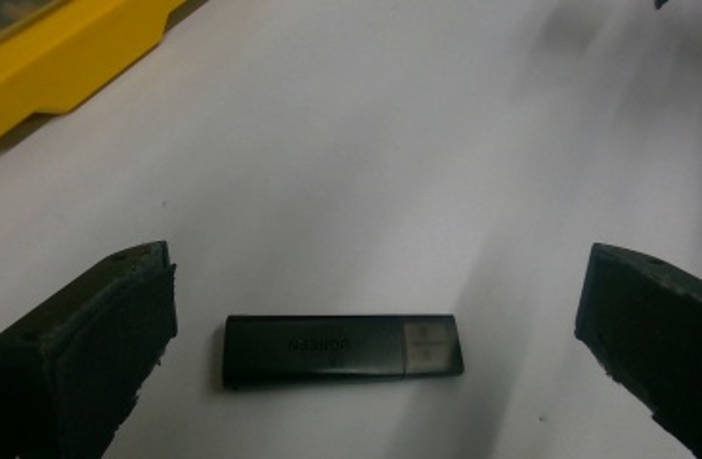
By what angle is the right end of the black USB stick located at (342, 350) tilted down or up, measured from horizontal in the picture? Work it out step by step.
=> Ends: right (462, 350); left (223, 349)
Result: 0°
